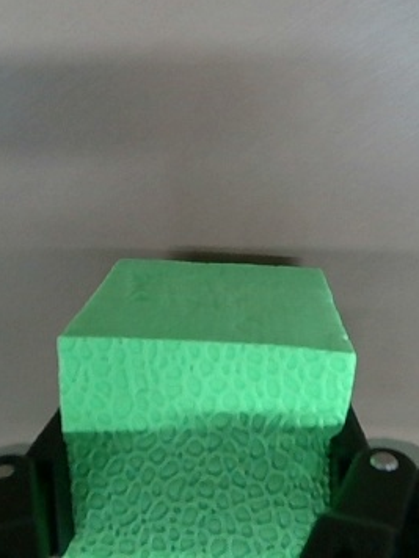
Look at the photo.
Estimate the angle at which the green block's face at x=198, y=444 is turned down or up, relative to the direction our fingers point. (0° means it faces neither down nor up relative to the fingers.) 1° up
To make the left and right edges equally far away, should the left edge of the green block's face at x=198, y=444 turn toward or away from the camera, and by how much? Turn it 5° toward the camera
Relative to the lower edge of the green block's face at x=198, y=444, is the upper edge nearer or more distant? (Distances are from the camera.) Nearer
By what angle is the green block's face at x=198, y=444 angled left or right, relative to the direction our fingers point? 0°
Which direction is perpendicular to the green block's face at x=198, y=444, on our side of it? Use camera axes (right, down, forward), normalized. x=-0.06, y=0.25, z=-0.97
